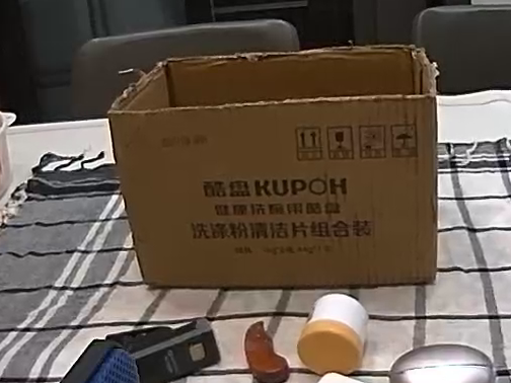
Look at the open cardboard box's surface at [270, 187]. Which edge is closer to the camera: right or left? right
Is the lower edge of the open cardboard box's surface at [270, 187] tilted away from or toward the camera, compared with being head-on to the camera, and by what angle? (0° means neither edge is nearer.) away by 28 degrees
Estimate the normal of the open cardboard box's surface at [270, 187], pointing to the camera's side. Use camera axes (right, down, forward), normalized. x=-0.19, y=0.47, z=-0.87
